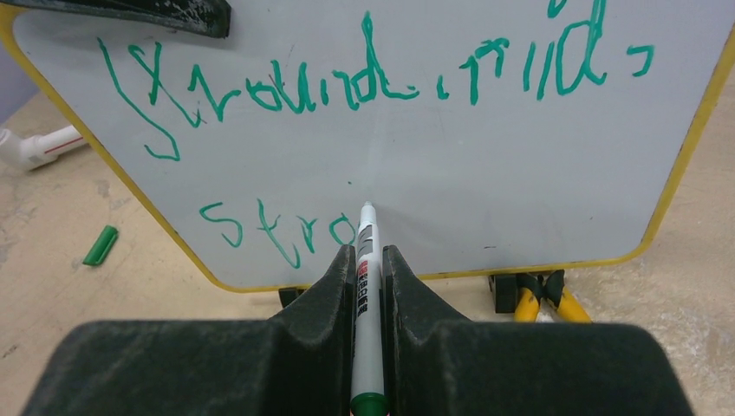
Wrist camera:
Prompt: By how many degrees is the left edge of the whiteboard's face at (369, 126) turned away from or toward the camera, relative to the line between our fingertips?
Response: away by 7°

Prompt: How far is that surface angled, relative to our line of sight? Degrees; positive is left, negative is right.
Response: 9

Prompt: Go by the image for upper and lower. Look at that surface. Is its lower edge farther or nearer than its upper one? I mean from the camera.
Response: farther

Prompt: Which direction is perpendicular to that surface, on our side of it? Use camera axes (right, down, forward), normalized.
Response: [-0.14, 0.67, -0.73]

